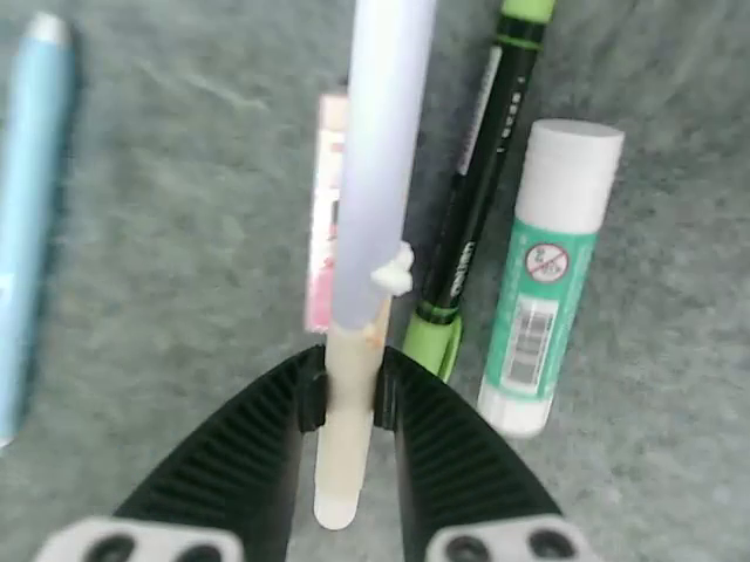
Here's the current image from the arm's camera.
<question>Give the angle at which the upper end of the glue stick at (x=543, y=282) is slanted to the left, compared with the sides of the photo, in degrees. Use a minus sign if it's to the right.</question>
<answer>-12</answer>
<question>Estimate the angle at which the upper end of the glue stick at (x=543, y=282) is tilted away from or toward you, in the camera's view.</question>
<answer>toward by 27°</answer>
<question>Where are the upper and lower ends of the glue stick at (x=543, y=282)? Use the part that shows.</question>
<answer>(x=578, y=121) and (x=510, y=437)</answer>
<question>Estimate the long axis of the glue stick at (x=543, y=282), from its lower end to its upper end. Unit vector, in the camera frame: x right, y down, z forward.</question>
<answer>(0.05, -0.89, -0.45)</answer>
